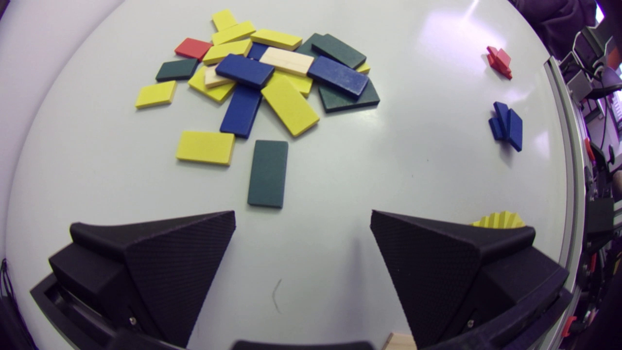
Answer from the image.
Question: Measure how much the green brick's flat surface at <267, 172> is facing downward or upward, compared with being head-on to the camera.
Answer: 15 deg up

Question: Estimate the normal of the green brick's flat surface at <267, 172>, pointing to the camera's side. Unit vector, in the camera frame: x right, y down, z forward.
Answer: (0.10, -0.25, -0.96)

